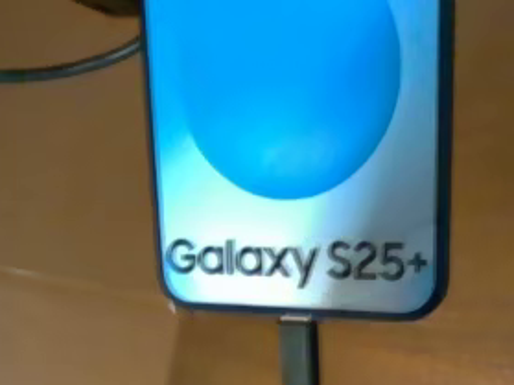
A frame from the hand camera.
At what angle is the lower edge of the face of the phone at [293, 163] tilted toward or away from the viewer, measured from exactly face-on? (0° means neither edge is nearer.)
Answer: 6 degrees toward.
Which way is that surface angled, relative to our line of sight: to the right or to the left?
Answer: Left.
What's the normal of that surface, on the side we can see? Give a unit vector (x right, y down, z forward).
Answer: [-0.43, -0.04, -0.90]
